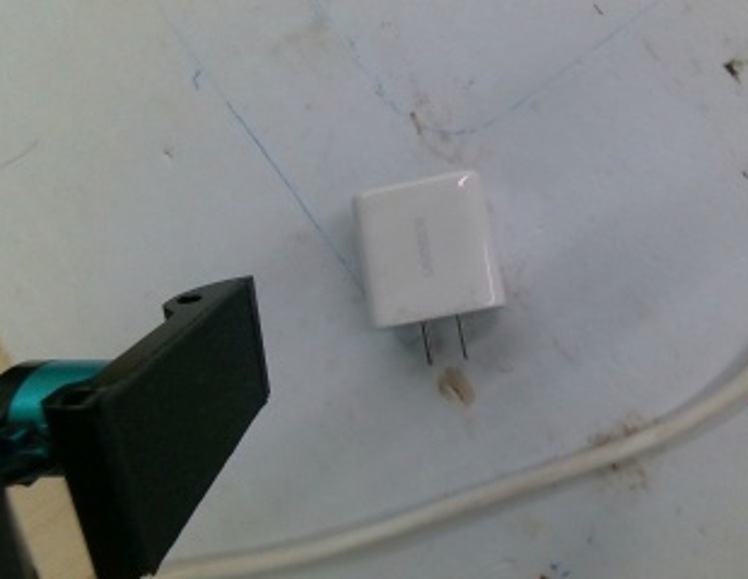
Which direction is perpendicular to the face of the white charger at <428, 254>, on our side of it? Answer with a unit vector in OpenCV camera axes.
[-0.23, -0.13, -0.96]
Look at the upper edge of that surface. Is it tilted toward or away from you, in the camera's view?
Away
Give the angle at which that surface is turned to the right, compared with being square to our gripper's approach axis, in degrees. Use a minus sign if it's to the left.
-4
